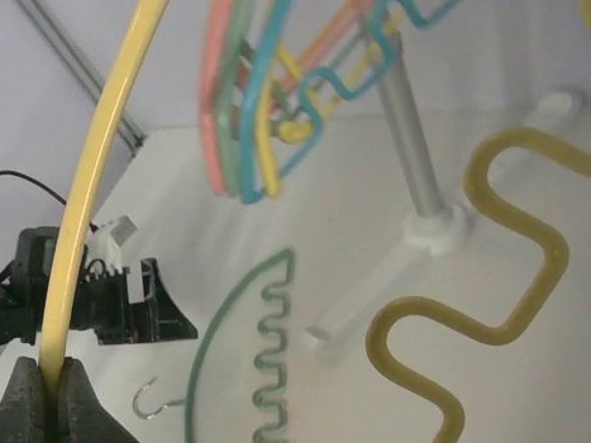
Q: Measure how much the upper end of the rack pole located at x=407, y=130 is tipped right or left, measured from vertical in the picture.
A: 15° left.
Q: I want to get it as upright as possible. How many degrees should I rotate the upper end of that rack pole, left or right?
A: Turn it 2° left.
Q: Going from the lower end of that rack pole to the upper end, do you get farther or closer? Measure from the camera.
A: Closer.
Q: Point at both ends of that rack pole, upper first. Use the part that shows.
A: x=383, y=38 and x=431, y=219
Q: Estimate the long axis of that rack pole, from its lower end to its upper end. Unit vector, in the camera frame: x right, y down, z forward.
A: [-0.31, -0.59, -0.75]
